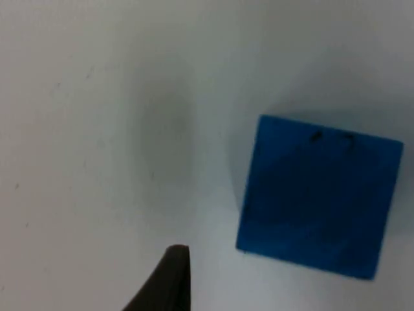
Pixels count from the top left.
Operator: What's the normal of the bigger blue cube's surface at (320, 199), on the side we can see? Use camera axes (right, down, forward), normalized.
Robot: [-0.15, 0.01, -0.99]
